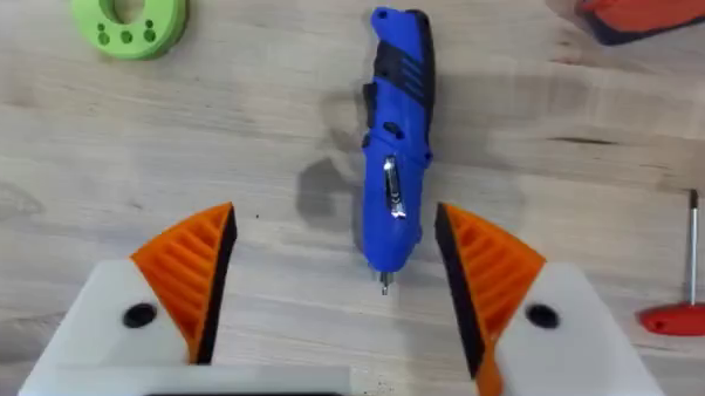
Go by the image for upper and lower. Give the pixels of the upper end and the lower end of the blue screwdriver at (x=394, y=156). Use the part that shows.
(x=406, y=8) and (x=383, y=294)
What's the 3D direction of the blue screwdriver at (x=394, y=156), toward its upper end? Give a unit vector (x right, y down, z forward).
(0.06, -0.99, -0.13)
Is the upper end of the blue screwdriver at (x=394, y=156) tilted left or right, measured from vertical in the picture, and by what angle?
4° right
